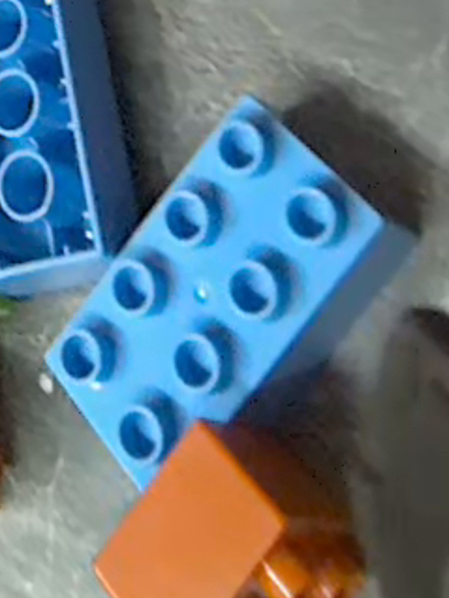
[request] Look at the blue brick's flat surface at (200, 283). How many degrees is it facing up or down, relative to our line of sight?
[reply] 6 deg up
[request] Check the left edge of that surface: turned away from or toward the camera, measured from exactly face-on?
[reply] Away
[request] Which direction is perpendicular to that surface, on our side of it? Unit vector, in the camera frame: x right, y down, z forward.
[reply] (-0.40, -0.09, -0.91)
